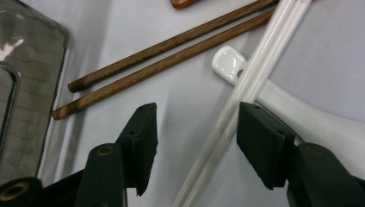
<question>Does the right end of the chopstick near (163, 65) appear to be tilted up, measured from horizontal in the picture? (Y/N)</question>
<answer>Y</answer>
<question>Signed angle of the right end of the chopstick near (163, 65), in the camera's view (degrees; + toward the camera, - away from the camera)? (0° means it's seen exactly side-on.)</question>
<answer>7</answer>
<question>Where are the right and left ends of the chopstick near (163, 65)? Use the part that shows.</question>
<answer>(273, 13) and (53, 117)</answer>
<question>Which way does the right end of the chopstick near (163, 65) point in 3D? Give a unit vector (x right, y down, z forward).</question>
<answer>[0.91, -0.41, -0.08]</answer>
